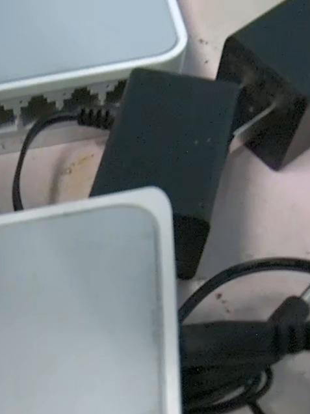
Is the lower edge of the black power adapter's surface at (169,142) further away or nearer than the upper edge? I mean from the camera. nearer
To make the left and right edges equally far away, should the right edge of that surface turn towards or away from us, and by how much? turn it 7 degrees towards us
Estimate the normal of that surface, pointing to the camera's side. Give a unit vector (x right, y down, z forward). x=0.07, y=-0.66, z=-0.75
